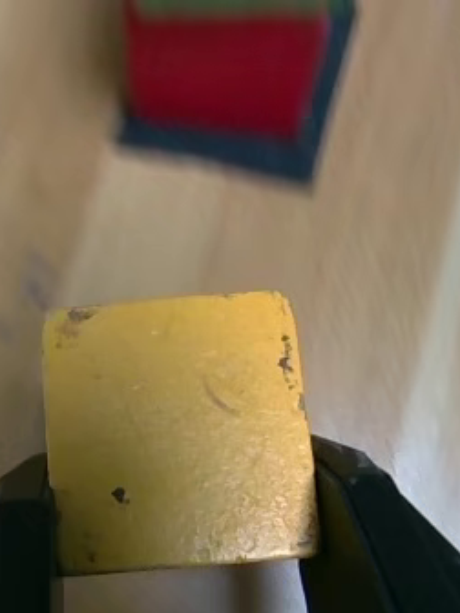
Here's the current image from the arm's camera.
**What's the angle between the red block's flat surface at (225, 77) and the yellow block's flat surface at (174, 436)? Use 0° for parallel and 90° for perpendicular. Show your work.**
Normal (right, down, forward): x=-0.19, y=0.87, z=-0.46
Other normal: x=0.09, y=-0.32, z=-0.94
Result: 82°

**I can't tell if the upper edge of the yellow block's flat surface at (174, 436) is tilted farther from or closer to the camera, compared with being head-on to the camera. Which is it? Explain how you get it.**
Normal (right, down, forward): x=0.09, y=-0.32, z=-0.94
Result: farther from the camera

